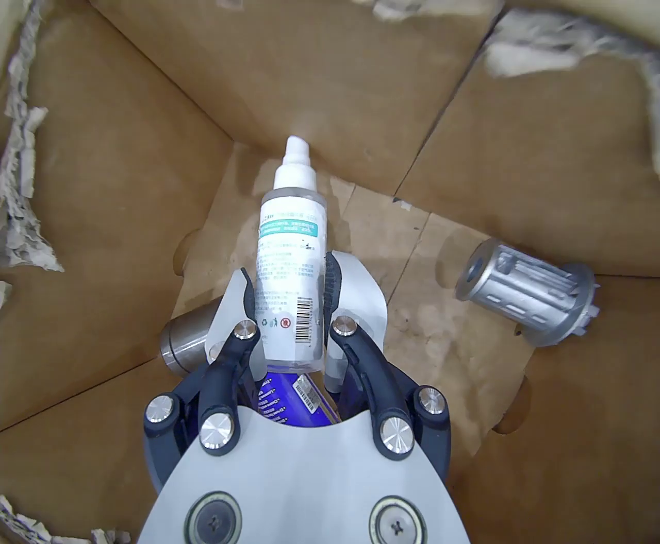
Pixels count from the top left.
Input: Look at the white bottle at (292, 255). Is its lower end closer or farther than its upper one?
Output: closer
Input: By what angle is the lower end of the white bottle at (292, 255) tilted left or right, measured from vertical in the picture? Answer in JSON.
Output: {"direction": "left", "degrees": 2}
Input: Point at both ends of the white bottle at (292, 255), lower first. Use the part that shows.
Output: (287, 373) and (296, 136)
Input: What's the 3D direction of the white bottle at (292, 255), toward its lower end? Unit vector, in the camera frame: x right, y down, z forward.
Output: (0.01, 0.95, -0.31)
